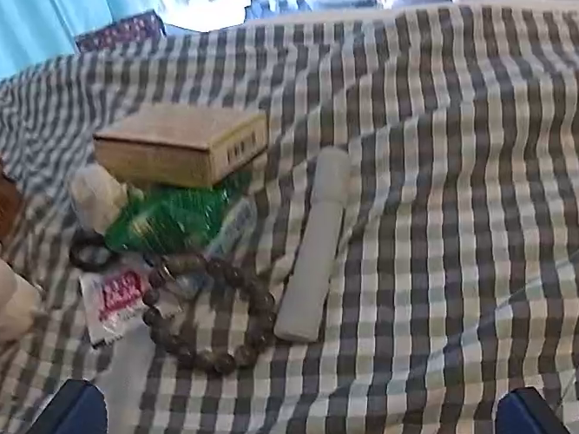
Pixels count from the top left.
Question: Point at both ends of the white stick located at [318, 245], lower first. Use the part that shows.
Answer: [295, 343] and [340, 147]

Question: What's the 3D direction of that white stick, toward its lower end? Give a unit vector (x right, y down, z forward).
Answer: (-0.23, 0.85, -0.48)

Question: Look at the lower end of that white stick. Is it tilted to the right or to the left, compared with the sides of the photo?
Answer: To the left

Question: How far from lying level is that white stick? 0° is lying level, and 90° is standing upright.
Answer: 8°

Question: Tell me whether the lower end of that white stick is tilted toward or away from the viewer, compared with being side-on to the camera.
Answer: Toward the viewer

